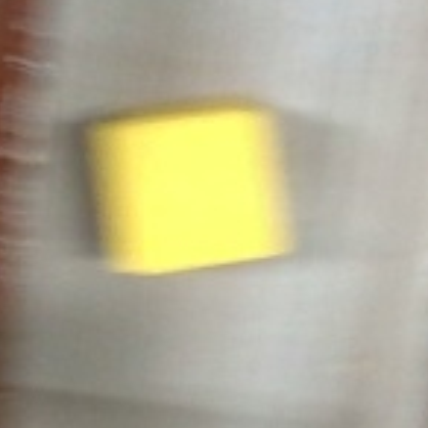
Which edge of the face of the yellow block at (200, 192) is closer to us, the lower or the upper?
The upper edge.
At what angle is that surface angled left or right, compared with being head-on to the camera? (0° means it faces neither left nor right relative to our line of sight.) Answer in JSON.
{"direction": "left", "degrees": 2}
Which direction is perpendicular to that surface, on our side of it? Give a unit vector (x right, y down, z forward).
(-0.03, 0.20, -0.98)
